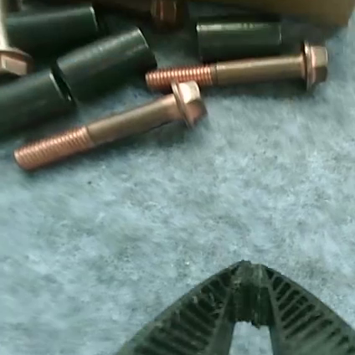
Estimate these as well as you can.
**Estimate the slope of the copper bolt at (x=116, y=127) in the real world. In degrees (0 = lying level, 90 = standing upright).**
5 deg.

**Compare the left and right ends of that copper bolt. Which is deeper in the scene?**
Left.

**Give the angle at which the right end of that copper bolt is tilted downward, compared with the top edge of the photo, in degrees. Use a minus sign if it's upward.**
-19

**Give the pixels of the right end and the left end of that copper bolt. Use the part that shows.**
(x=202, y=97) and (x=17, y=162)

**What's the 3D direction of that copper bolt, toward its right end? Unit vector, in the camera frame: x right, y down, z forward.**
[0.92, -0.35, -0.17]

